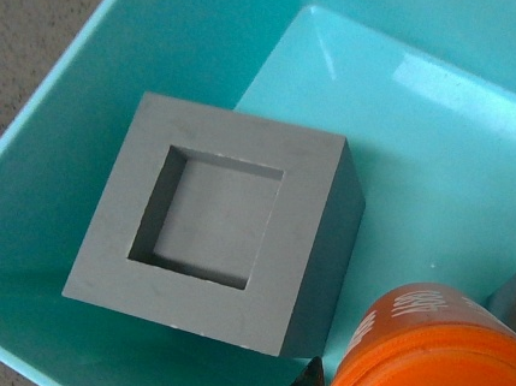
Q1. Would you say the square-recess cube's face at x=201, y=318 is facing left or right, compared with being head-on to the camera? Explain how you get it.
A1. Normal (right, down, forward): (-0.29, -0.35, -0.89)
Result: left

